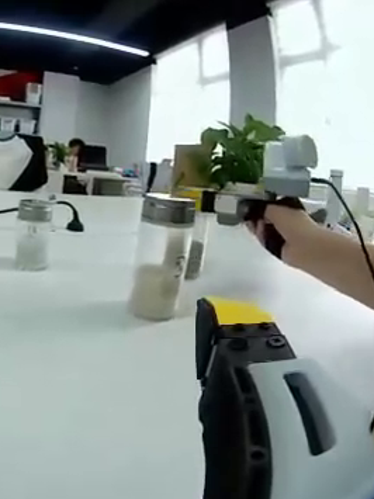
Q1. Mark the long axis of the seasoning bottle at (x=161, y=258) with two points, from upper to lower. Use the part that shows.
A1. (x=171, y=196) and (x=147, y=319)

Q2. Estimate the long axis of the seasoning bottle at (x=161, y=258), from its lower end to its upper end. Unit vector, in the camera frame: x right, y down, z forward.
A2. [0.17, -0.96, -0.23]

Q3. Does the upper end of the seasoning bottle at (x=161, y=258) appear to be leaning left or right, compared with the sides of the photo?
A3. right

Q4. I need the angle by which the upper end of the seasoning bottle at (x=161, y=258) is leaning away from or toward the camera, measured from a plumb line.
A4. away from the camera by 1°

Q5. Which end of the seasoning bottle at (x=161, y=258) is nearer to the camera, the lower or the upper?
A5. the upper end

